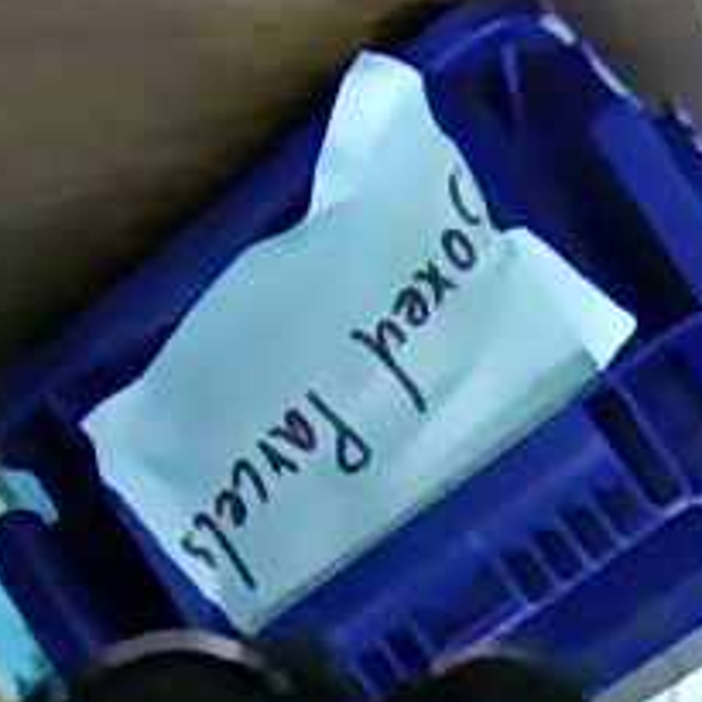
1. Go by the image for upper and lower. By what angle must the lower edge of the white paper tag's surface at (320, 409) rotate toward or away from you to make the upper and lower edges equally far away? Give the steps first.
Normal (right, down, forward): (-0.38, 0.09, -0.92)
Result: turn it toward me by 7°
